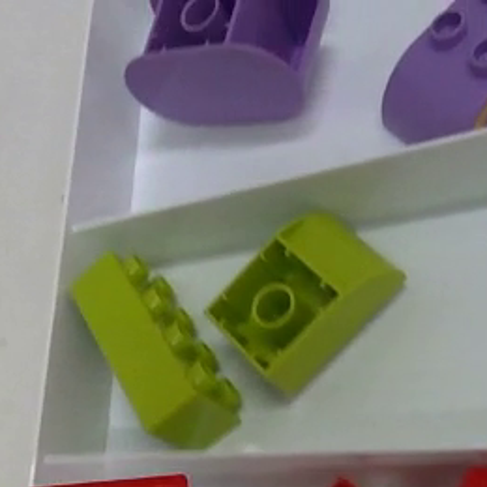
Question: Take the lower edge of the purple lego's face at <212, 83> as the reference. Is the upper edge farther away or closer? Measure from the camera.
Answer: Closer.

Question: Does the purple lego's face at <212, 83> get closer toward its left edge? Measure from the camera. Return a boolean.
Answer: False

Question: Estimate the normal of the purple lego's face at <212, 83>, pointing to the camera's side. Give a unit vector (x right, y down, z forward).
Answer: (-0.25, 0.90, -0.35)

